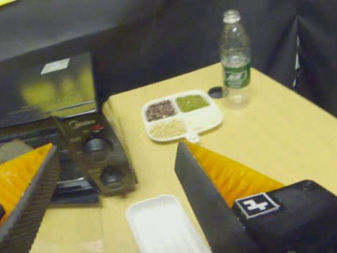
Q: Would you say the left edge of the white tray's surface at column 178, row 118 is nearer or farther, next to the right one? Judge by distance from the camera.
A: Farther
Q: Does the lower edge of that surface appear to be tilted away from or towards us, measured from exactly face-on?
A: Towards
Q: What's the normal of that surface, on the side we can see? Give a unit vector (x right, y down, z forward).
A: x=-0.15, y=-0.72, z=-0.68
